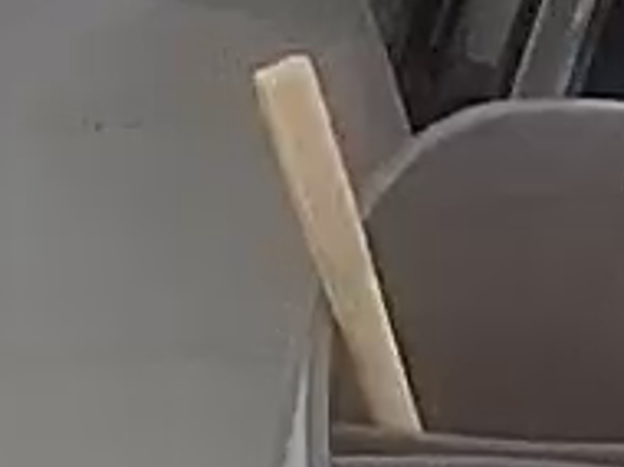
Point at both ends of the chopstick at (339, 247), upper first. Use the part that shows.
(277, 58) and (399, 437)
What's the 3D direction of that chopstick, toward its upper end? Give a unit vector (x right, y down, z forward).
[-0.28, -0.86, -0.43]
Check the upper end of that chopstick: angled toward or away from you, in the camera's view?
Toward me
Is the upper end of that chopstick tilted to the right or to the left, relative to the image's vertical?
To the left
